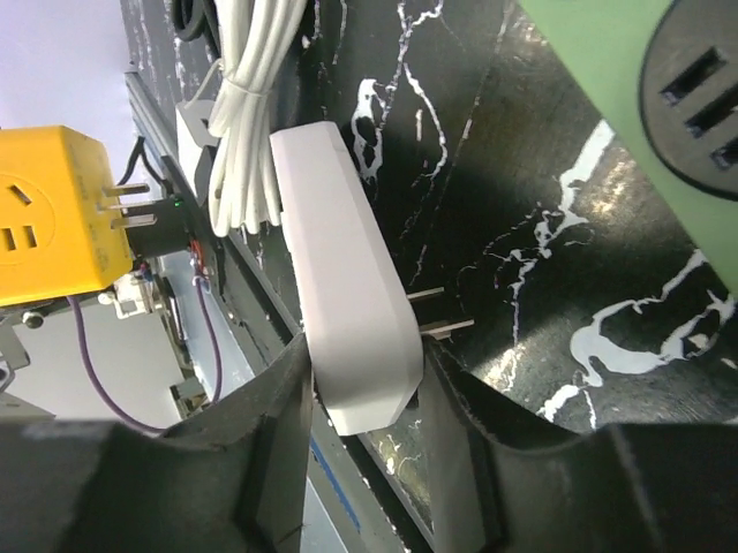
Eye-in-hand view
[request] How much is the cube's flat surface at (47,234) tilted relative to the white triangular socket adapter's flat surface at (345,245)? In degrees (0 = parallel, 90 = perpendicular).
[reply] 53 degrees
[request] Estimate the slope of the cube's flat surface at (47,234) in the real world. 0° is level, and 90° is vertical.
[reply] 74 degrees
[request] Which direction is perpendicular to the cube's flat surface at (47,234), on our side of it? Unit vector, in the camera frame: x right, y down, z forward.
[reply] x=0.29, y=0.18, z=-0.94
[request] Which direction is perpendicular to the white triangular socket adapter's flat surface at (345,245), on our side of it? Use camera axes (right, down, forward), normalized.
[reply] x=-0.03, y=-0.64, z=-0.77
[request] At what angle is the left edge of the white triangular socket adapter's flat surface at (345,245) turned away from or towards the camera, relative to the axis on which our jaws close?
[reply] 1 degree away
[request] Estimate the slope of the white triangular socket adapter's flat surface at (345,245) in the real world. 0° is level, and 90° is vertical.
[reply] 77 degrees
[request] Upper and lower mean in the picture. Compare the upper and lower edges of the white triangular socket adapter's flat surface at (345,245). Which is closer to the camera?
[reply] lower
